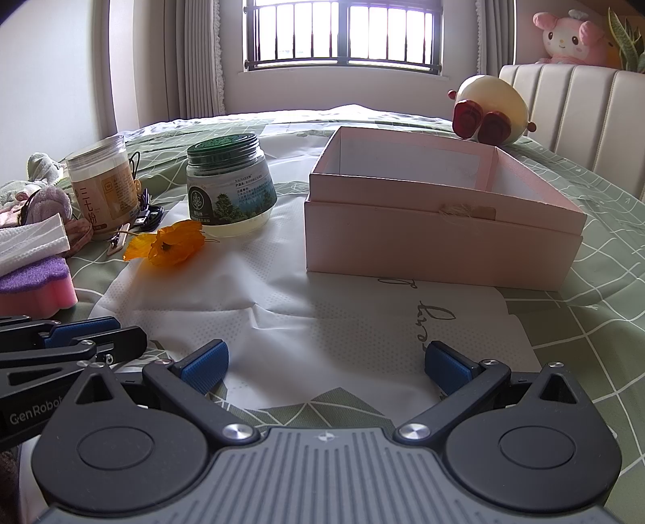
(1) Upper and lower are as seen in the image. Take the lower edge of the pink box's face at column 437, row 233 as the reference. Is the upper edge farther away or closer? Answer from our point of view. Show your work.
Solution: Normal (right, down, forward): x=-0.14, y=0.52, z=-0.84
Result: Closer.
